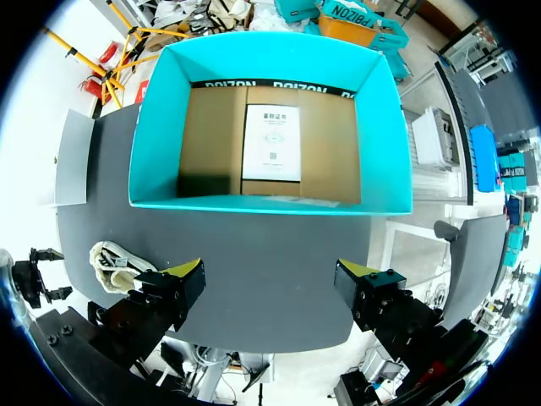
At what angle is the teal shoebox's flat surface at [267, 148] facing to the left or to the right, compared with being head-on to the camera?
Left by 1 degree
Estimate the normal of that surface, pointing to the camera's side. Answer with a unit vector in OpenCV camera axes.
(0.00, 0.02, -1.00)
